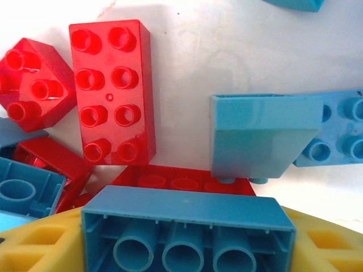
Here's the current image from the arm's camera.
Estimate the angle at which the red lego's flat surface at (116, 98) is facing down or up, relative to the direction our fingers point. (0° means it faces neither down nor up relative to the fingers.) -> 15° up
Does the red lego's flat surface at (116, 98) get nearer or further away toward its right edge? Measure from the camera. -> nearer
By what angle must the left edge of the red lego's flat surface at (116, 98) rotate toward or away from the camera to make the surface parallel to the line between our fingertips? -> turn it 4° toward the camera
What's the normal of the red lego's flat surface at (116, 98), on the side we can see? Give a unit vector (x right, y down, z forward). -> x=-0.08, y=0.20, z=-0.98
